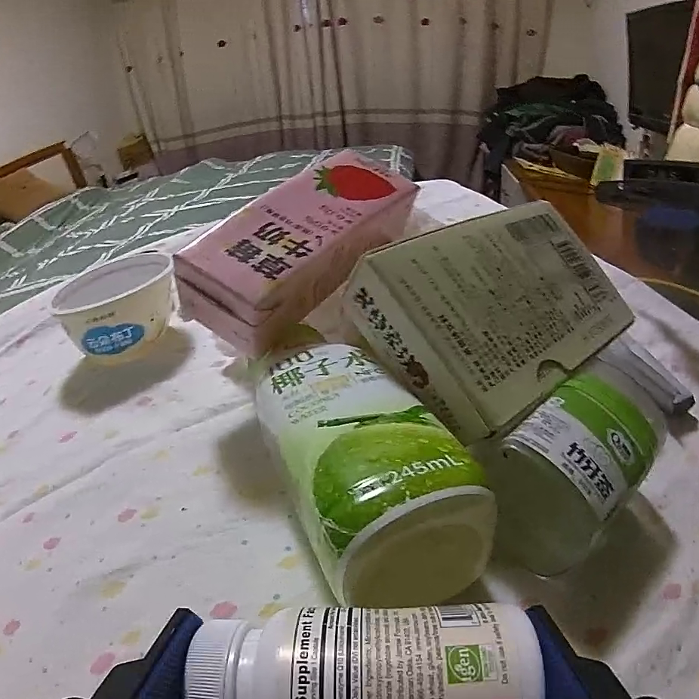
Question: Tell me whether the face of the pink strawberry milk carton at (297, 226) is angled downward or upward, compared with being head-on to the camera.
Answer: up

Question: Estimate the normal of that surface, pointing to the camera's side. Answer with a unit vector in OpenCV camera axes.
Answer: (0.16, -0.55, -0.82)

